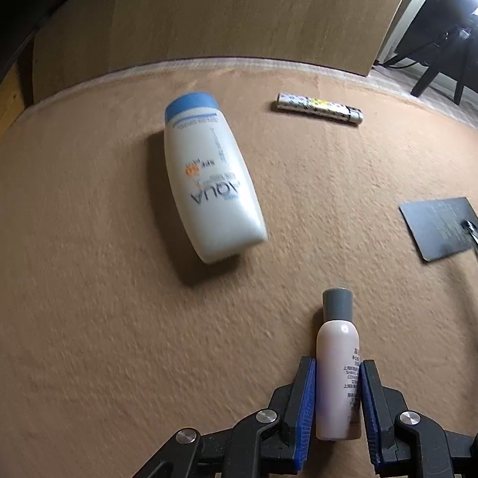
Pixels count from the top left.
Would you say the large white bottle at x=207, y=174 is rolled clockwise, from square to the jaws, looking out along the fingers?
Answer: no
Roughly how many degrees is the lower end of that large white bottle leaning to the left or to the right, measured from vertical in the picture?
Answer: 14 deg right
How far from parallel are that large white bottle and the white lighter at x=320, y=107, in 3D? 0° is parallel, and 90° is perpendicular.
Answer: 66 deg
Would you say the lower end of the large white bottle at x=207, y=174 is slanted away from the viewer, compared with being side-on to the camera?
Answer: no
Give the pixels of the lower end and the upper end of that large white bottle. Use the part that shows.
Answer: x=231, y=256 and x=189, y=92
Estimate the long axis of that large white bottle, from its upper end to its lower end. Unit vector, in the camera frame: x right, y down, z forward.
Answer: [0.31, 0.85, -0.43]
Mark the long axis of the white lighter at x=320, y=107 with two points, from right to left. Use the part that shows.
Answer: x=362, y=118 and x=276, y=100
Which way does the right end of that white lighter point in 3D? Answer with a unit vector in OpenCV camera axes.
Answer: [0.99, 0.09, -0.06]
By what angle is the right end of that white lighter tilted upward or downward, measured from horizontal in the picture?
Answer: 12 deg down
